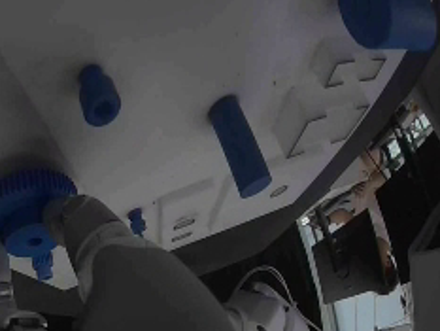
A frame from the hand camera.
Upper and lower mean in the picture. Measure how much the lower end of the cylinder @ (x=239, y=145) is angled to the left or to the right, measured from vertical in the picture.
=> to the right by 23°
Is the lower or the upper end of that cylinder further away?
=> the upper end
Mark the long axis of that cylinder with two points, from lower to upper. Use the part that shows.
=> (x=257, y=192) and (x=218, y=100)
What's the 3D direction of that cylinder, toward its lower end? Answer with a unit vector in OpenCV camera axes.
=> x=0.39, y=0.84, z=-0.38
